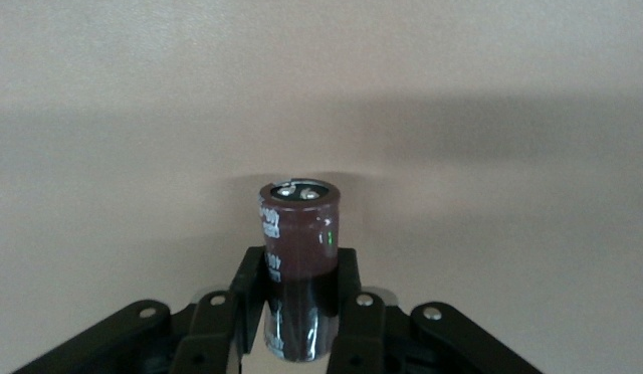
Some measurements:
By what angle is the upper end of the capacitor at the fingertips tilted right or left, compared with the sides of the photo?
Left by 2 degrees.
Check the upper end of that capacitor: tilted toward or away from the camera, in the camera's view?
Toward the camera.
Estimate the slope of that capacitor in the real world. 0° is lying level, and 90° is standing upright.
1 degree.
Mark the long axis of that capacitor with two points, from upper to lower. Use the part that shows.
297,179 and 302,361
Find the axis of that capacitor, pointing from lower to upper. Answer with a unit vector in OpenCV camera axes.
(-0.01, -0.95, -0.32)
